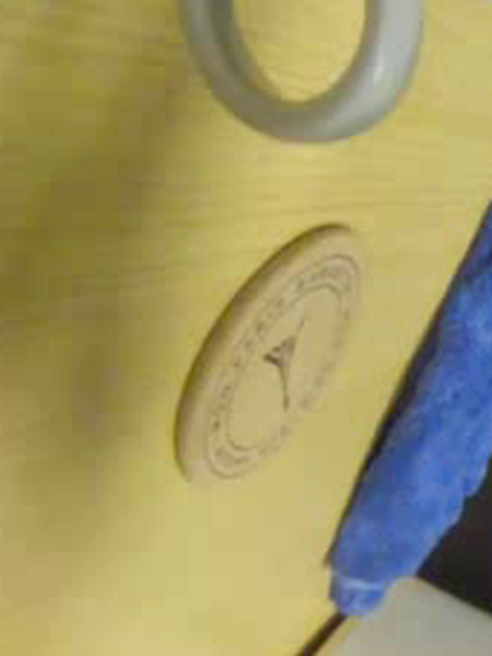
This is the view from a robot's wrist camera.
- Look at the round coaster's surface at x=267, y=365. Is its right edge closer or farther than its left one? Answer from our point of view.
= Farther.
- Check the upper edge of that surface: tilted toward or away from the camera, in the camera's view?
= Toward.
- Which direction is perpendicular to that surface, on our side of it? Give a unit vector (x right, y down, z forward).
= [0.76, 0.46, -0.45]
